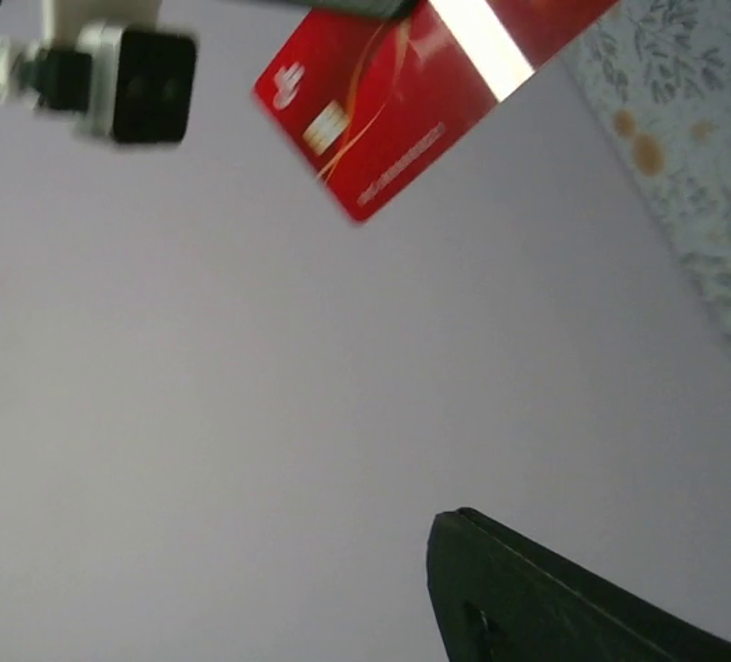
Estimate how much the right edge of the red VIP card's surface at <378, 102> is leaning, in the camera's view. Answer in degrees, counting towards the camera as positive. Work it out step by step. Normal (right, down, forward): x=-0.44, y=0.26, z=-0.86
Result: 25
